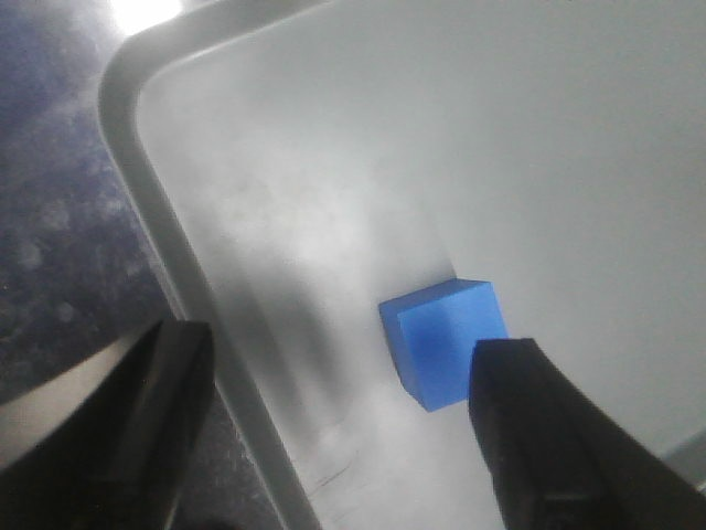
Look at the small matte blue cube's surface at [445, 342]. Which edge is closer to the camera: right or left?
Left.
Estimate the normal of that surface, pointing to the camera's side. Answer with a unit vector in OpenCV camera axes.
(0.11, -0.05, -0.99)
